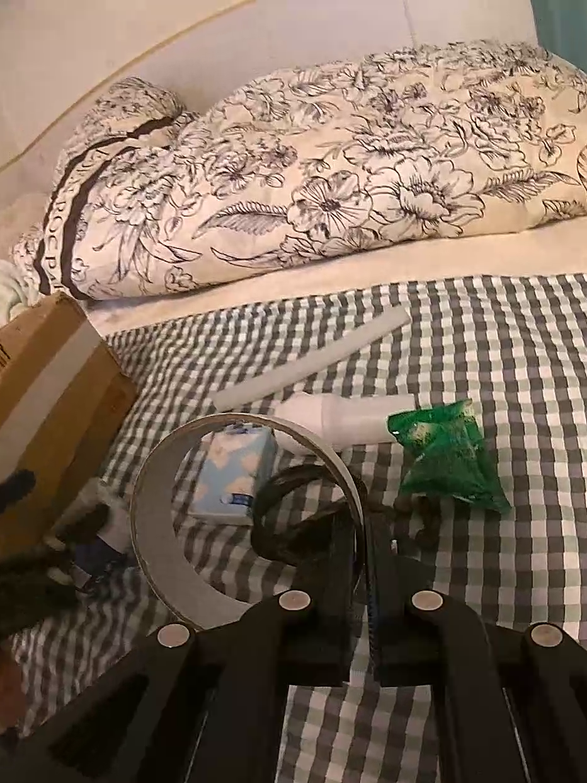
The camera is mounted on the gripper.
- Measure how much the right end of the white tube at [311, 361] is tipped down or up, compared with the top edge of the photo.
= 26 degrees up
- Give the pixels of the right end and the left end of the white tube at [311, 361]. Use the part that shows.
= [409, 315] and [216, 411]
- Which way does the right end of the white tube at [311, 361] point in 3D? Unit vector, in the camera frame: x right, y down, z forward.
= [0.89, -0.45, -0.05]
